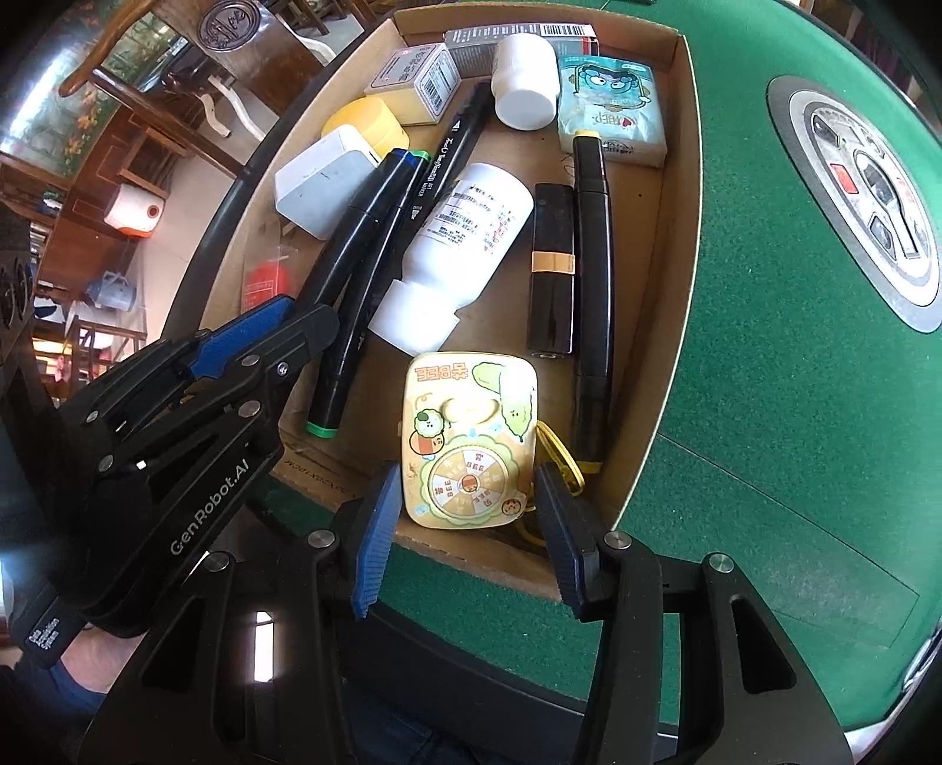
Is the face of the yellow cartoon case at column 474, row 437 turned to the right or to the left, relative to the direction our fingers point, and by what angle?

7° to the right

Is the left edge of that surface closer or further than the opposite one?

closer

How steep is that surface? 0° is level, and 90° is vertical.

21°

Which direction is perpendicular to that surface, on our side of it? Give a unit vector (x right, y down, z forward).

x=0.13, y=0.04, z=-0.99

